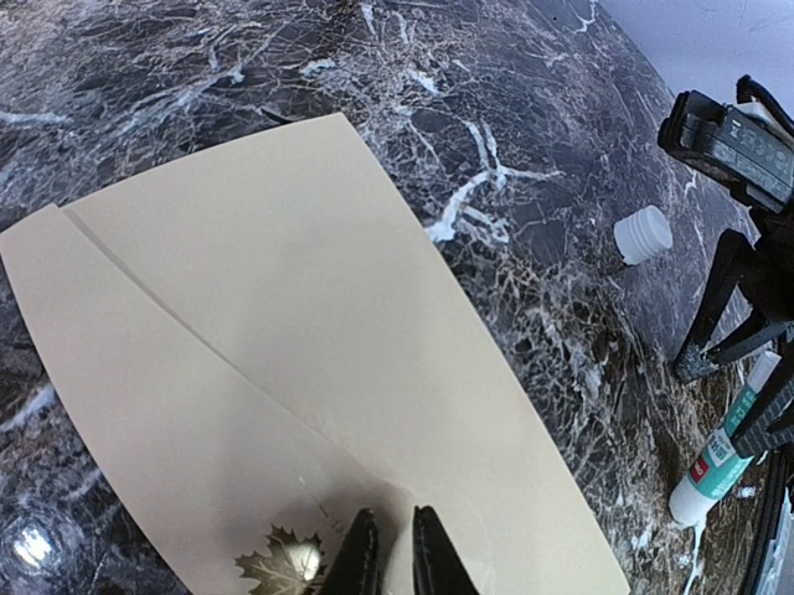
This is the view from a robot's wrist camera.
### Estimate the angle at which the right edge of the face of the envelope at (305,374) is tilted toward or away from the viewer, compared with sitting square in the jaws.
away from the viewer by 27°

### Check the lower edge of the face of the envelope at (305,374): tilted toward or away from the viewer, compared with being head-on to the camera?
toward the viewer

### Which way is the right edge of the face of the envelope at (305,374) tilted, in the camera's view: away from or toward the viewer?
away from the viewer

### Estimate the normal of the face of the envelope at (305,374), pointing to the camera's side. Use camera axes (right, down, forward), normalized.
(0.46, -0.30, -0.83)

